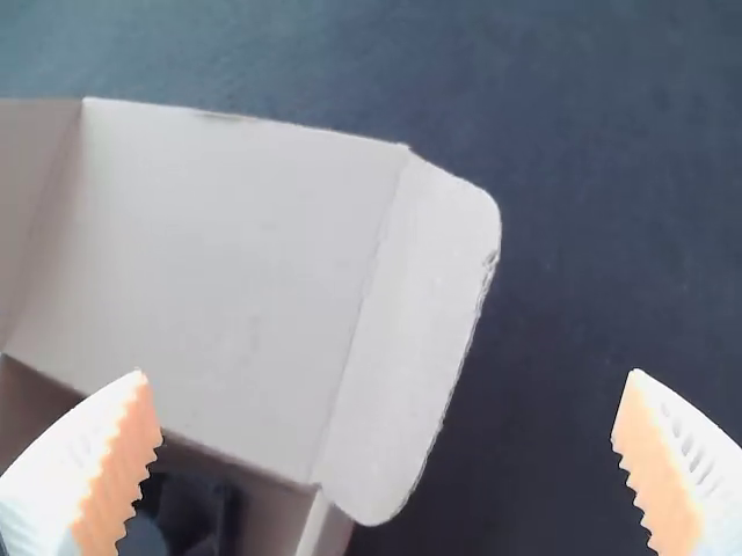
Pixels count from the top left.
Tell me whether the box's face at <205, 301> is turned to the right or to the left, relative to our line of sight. left
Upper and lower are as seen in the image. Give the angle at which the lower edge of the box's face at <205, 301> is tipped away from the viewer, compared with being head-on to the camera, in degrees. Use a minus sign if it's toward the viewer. -11
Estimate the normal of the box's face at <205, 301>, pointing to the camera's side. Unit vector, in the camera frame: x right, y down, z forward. [-0.17, -0.21, -0.96]
